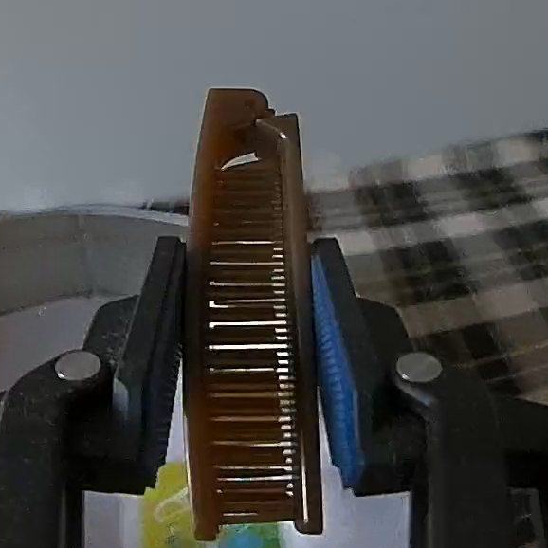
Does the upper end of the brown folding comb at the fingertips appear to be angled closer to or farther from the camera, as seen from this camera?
farther
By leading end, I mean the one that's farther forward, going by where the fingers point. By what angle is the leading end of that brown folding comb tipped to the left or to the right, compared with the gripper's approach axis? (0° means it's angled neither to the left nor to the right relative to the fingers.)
0 deg
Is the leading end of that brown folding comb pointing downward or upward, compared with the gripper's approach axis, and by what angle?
35 deg up
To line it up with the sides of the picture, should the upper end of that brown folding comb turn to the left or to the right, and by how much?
turn it 1 deg right
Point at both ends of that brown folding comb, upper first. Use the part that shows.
column 247, row 88 and column 253, row 539
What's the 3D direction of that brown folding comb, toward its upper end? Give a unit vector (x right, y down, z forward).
[-0.03, -0.92, 0.39]
